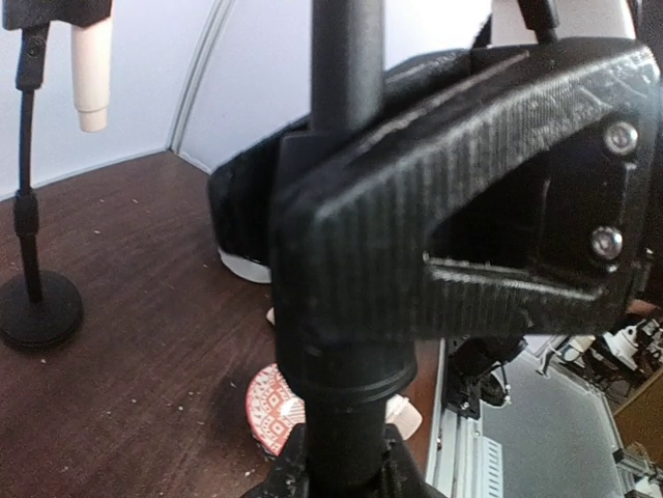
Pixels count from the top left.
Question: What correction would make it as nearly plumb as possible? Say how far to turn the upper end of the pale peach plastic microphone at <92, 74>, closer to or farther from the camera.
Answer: Turn it farther from the camera by 7°

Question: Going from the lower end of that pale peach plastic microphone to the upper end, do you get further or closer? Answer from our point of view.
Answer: Closer

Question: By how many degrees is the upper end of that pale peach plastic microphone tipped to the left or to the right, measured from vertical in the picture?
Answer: Left by 1°

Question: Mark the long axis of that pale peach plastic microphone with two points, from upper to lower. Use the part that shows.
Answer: <93, 17> and <94, 131>

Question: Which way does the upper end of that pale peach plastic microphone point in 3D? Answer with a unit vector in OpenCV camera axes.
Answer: (0.30, -0.67, -0.68)

